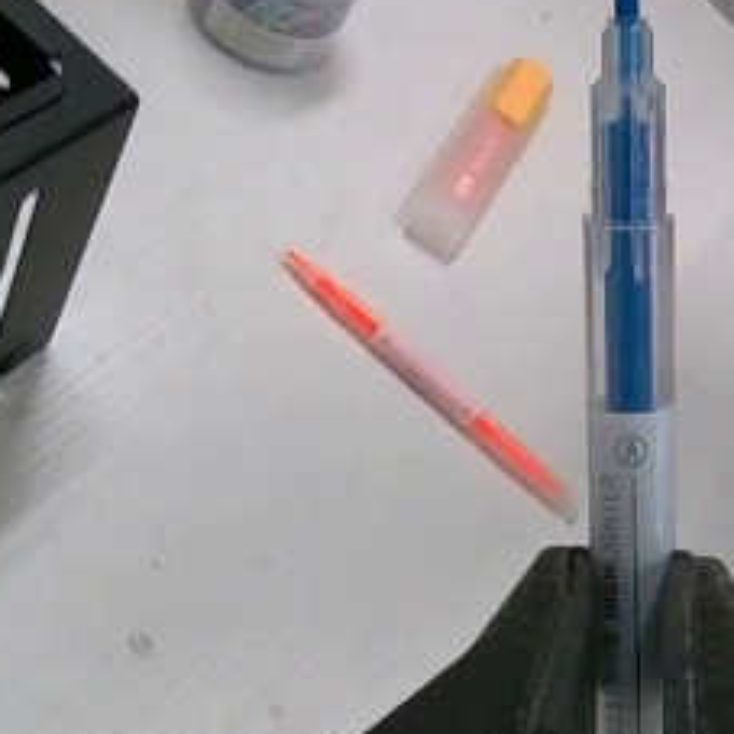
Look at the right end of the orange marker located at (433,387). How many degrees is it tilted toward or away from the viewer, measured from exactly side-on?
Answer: 0 degrees
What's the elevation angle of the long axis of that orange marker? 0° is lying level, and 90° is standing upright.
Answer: 0 degrees
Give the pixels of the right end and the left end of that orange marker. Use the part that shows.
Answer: (577,514) and (282,254)
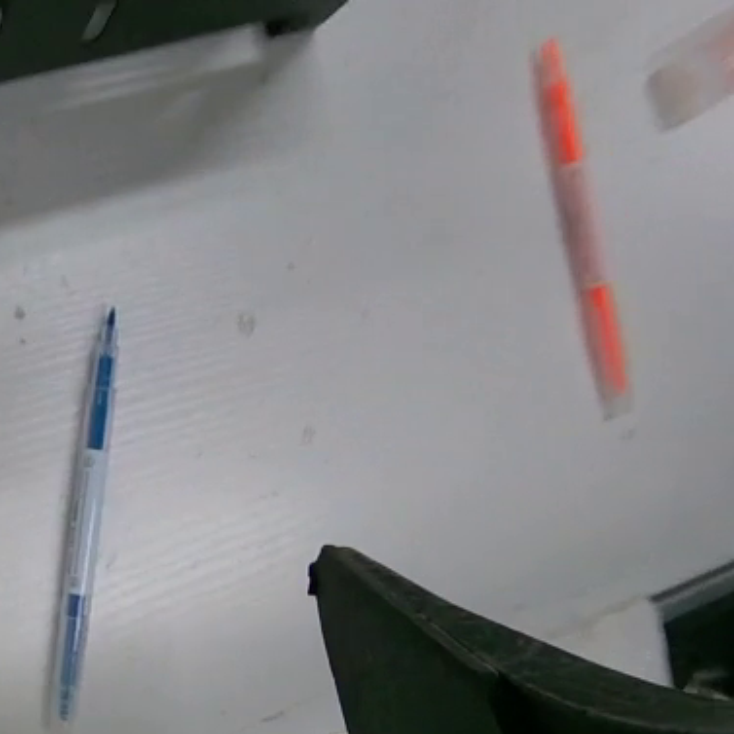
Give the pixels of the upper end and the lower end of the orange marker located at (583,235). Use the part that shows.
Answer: (543,44) and (620,415)
